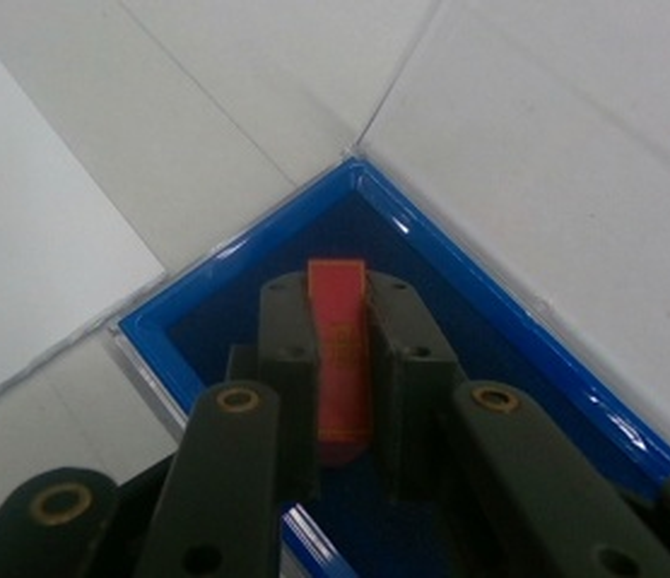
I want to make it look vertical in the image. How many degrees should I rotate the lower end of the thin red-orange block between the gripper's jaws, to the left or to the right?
Turn it 4 degrees left.
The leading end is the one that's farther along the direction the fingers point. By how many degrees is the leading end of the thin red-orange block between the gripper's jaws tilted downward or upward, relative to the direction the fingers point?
49 degrees up.
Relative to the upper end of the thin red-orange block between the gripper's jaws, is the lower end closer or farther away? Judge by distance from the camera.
Closer.
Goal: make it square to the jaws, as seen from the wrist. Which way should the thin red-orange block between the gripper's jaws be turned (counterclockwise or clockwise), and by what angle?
Turn it 2 degrees CW.
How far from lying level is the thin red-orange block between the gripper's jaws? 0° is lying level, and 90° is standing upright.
0 degrees.
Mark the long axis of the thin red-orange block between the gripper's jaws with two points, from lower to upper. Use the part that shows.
(x=352, y=465) and (x=337, y=259)
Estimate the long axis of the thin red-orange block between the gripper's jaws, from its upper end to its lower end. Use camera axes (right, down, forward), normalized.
x=0.06, y=0.91, z=-0.40
